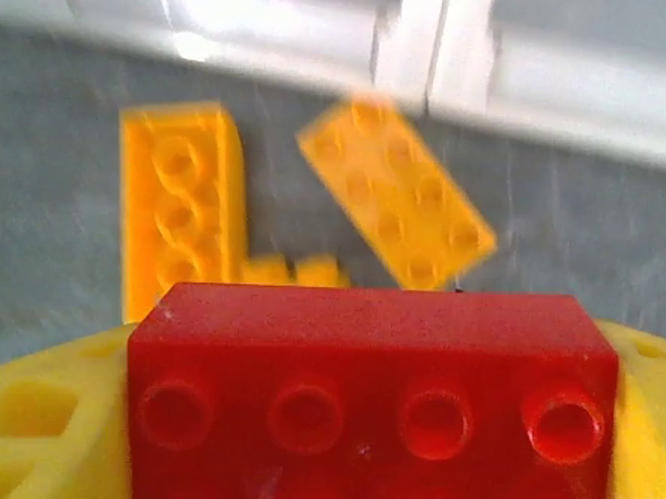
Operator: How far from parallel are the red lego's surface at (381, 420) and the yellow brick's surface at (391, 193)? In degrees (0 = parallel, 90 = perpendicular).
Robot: 9°
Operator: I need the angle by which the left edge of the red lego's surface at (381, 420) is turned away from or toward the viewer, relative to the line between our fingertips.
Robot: toward by 2°
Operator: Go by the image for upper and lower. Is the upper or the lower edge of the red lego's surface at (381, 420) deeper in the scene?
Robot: lower
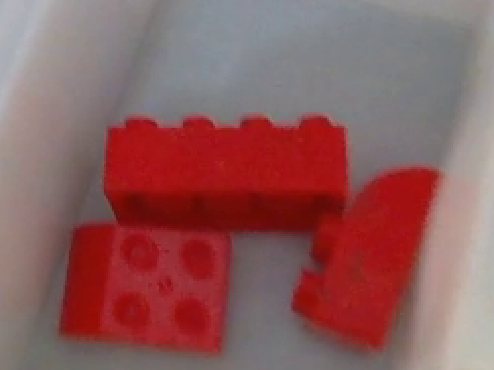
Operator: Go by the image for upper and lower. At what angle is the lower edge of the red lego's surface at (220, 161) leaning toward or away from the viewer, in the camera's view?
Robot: toward by 20°
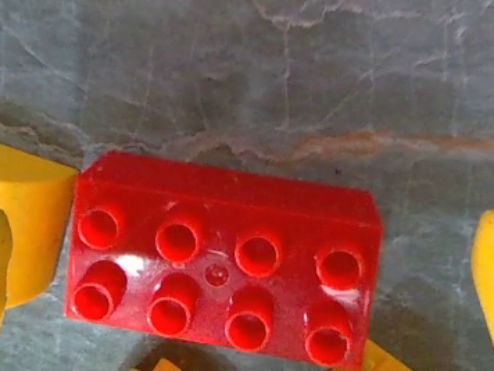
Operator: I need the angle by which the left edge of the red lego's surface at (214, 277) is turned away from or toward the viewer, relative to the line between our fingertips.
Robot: away by 5°
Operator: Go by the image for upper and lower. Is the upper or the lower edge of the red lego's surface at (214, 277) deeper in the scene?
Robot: lower
